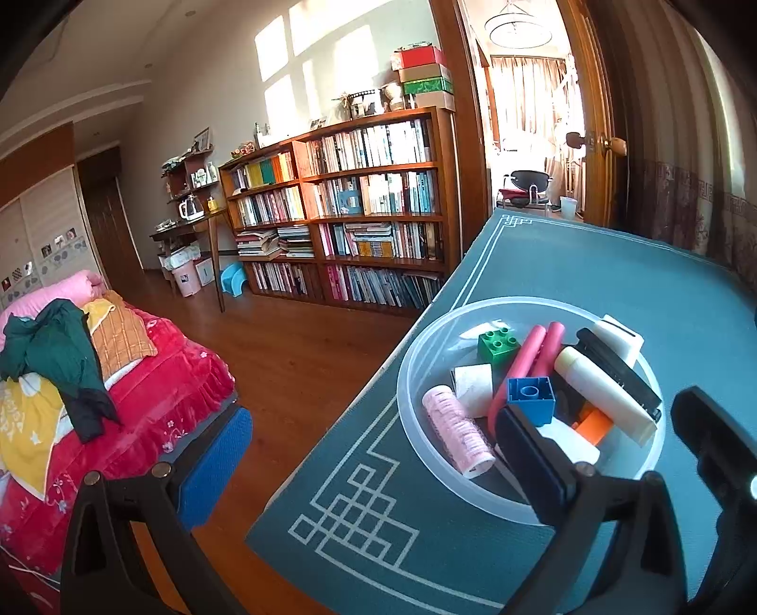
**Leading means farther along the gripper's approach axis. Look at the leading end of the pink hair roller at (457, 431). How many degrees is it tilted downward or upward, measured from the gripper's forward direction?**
Up by 17 degrees

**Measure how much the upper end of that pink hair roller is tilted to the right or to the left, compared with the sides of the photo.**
Left by 31 degrees

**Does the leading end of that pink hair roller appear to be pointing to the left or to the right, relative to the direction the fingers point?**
Left

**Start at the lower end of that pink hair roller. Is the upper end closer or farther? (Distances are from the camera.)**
Farther

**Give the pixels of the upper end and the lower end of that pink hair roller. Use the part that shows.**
(431, 388) and (482, 474)

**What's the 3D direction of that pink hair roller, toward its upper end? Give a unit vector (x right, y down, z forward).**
x=-0.29, y=-0.47, z=0.83

